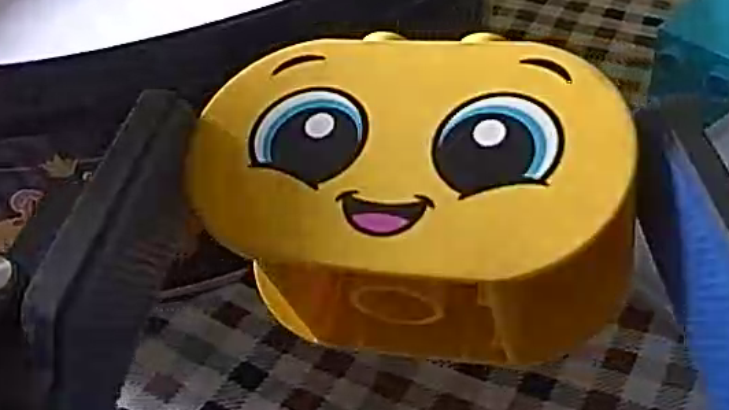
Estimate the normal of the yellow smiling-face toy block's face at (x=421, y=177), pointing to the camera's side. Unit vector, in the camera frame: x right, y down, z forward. [-0.20, -0.50, -0.84]
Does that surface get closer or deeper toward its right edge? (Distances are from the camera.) closer
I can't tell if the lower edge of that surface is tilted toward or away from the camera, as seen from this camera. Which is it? toward
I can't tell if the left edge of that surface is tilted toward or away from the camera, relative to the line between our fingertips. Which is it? away
